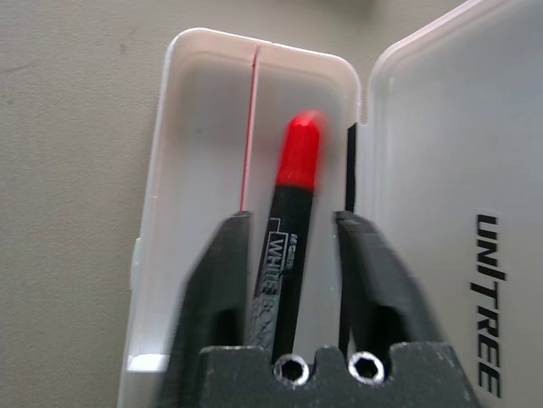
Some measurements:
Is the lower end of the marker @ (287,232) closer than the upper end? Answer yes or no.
Yes
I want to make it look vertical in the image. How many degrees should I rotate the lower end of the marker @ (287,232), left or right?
Turn it 9 degrees right
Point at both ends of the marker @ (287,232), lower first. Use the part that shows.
(267,360) and (306,109)
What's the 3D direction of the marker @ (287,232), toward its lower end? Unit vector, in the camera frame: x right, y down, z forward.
x=-0.16, y=0.97, z=-0.20
